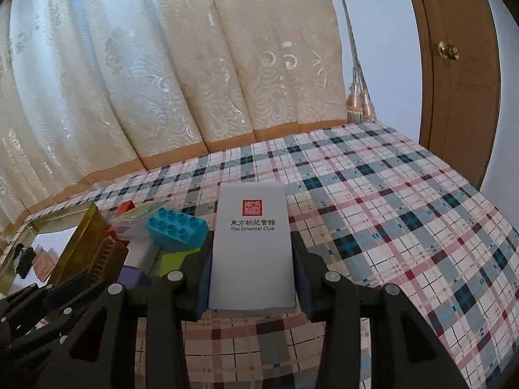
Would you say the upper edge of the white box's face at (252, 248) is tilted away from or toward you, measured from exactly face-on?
away
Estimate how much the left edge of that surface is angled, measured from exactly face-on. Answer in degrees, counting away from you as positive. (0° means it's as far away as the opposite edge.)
1
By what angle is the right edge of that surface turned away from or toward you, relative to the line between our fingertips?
1° toward
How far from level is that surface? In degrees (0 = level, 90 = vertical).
20°
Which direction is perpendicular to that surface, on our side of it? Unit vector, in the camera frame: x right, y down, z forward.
(0.01, -0.59, -0.81)
